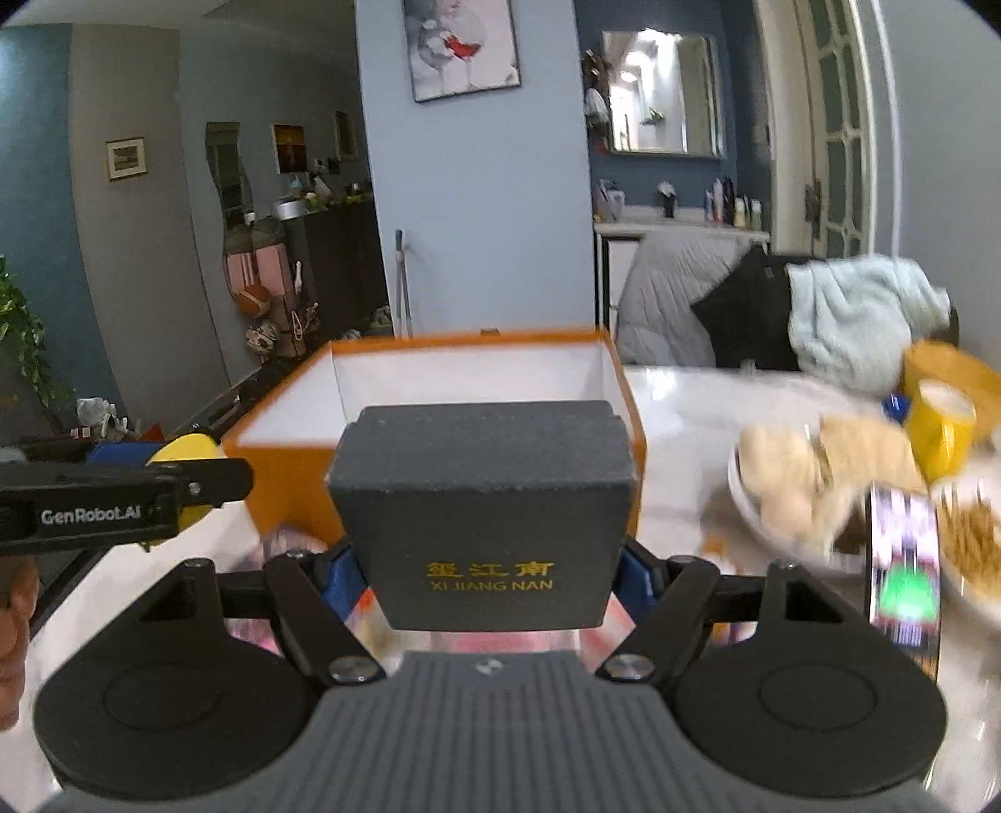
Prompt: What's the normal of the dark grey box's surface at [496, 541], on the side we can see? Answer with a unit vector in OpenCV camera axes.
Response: [-0.02, 0.57, -0.82]

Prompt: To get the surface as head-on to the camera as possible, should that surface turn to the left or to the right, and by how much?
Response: Turn it to the right by 3 degrees

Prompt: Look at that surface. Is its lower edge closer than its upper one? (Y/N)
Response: N

